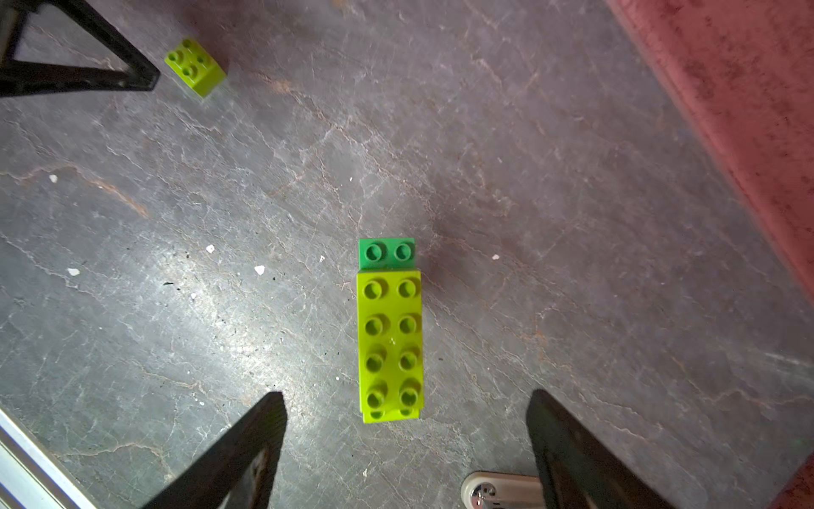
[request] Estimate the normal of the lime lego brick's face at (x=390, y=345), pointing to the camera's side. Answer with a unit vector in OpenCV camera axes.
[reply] (0.10, 0.03, -0.99)
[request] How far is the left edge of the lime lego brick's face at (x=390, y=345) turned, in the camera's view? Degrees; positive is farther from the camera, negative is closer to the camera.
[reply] -3
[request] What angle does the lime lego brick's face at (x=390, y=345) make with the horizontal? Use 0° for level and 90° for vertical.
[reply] 3°
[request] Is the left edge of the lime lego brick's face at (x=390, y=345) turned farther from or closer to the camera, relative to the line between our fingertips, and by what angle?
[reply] Closer by 5°
